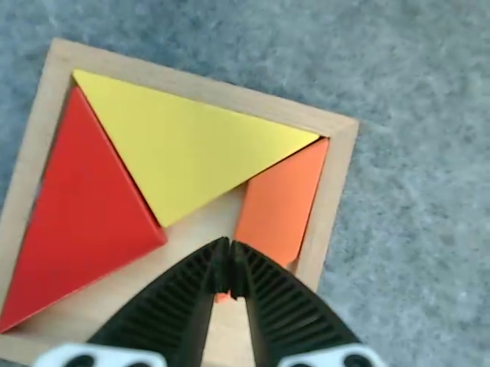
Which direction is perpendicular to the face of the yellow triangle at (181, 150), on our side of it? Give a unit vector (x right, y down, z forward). (0.03, -0.06, -1.00)
